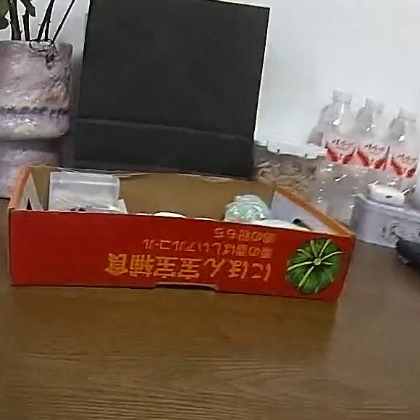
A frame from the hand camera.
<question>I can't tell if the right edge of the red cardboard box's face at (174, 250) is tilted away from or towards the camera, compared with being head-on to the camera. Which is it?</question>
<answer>away</answer>
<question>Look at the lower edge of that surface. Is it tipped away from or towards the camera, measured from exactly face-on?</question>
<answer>away</answer>
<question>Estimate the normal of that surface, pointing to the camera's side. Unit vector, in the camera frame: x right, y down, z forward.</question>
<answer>[0.22, 0.29, -0.93]</answer>
